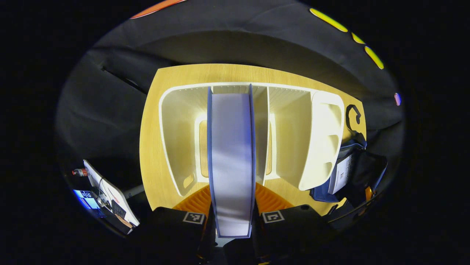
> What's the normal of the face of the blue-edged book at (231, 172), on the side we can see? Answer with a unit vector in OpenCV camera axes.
[-0.04, -0.15, -0.99]
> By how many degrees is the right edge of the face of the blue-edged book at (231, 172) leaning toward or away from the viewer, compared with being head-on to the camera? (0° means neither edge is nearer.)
4° toward
